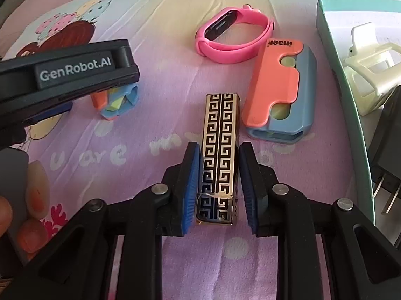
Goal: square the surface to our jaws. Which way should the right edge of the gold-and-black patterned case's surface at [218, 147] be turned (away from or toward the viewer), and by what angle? Turn it away from the viewer by 12°.
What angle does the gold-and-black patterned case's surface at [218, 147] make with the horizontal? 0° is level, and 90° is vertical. 4°.
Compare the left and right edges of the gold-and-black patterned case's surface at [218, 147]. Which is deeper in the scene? Left.
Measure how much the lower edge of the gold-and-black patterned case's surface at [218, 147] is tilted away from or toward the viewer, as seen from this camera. Toward by 24°.
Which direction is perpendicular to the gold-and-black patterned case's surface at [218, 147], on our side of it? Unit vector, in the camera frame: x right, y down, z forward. [-0.27, -0.39, -0.88]
